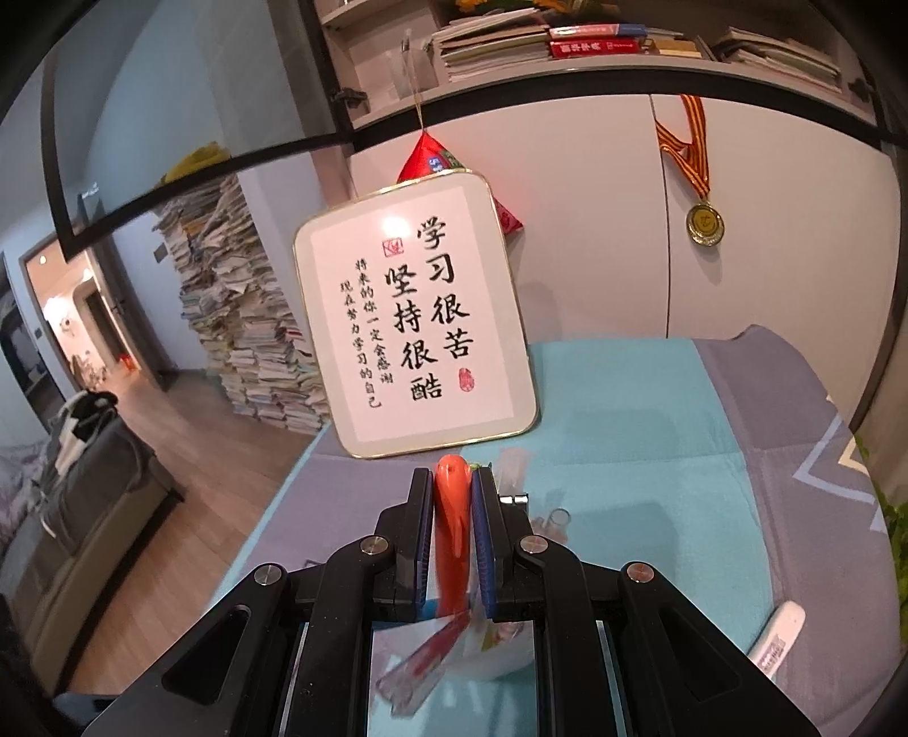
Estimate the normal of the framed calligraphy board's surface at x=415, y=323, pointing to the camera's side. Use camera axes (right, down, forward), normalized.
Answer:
(-0.12, 0.15, -0.98)
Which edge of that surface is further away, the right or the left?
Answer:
left
